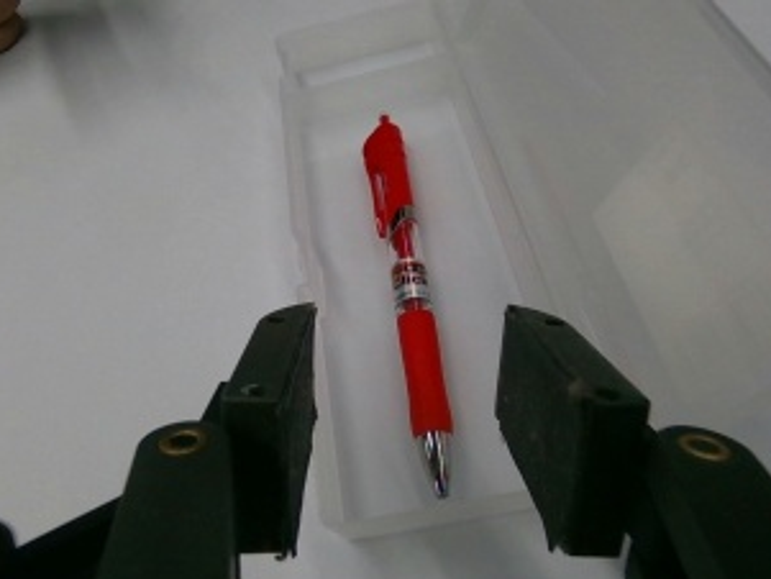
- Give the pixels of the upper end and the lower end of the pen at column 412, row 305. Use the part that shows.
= column 378, row 117 and column 445, row 495
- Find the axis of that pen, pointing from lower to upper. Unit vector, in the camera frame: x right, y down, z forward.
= [-0.12, -0.83, 0.55]
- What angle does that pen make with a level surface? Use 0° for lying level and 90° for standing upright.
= 0°
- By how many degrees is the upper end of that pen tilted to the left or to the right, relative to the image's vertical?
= 10° to the left
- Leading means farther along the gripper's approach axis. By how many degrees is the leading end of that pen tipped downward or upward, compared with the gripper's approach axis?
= 40° upward
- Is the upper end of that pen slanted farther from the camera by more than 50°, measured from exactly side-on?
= no
